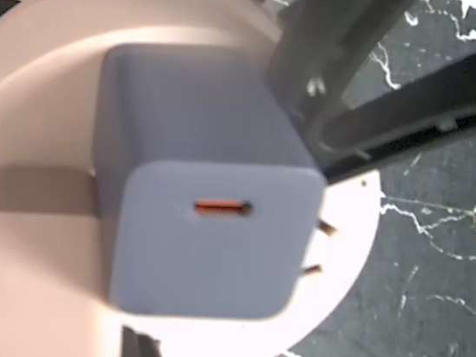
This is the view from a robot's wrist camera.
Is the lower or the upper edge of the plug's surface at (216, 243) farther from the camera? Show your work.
Normal (right, down, forward): x=0.33, y=0.50, z=-0.80
Result: lower
